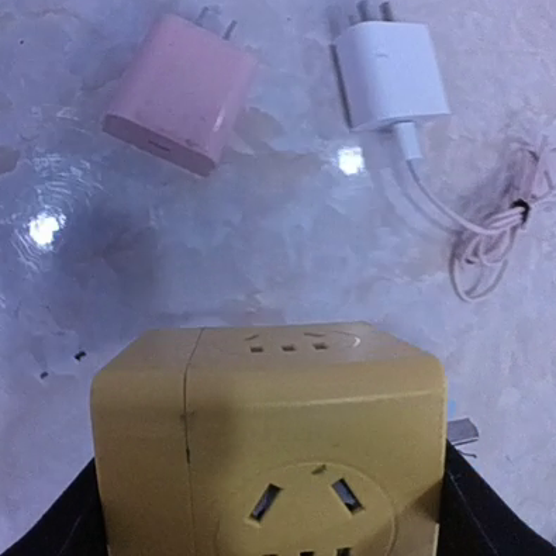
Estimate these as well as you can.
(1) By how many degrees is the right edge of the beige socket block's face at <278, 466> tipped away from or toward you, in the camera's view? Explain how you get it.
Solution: Normal (right, down, forward): [0.07, 0.05, -1.00]
Result: 5° away from me
